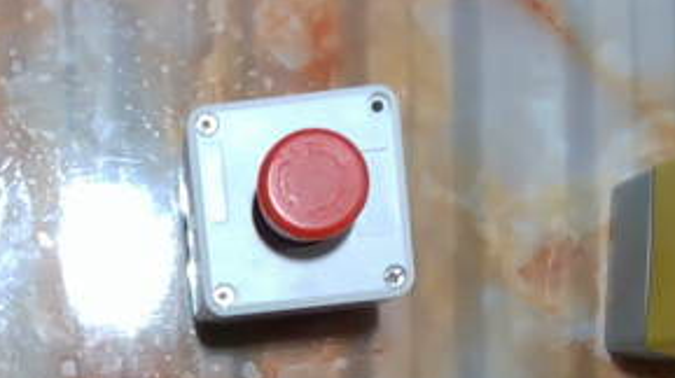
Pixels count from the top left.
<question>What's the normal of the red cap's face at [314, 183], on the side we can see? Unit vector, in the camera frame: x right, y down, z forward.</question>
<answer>(0.18, -0.17, -0.97)</answer>
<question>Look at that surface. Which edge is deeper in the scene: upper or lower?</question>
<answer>Upper.</answer>
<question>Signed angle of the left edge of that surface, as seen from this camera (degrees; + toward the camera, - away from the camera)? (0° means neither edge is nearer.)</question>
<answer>9</answer>
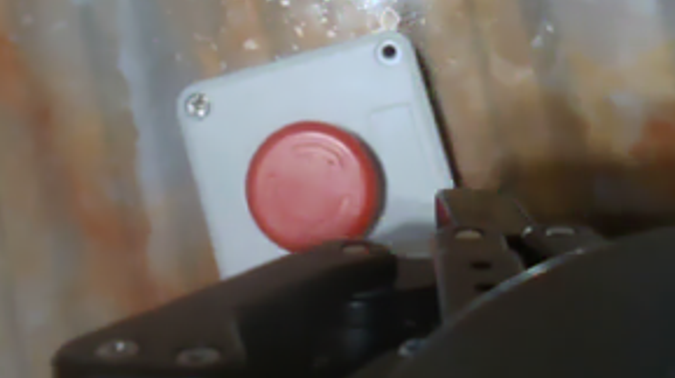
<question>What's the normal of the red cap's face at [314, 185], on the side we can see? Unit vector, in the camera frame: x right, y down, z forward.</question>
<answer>(-0.06, 0.09, -0.99)</answer>
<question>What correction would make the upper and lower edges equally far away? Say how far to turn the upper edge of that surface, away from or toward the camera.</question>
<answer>Turn it away from the camera by 5 degrees.</answer>
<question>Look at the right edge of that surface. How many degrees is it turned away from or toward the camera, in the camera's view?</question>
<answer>Toward by 5 degrees.</answer>
